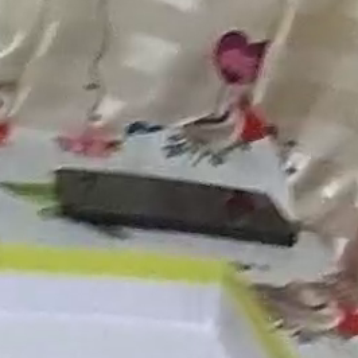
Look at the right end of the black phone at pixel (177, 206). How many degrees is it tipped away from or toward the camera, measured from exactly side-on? 11° away
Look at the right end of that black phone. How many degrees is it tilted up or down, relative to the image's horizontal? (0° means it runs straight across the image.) 8° down
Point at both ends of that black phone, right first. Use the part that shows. (298, 225) and (55, 192)
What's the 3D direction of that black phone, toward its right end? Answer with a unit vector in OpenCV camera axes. (0.98, 0.09, 0.19)
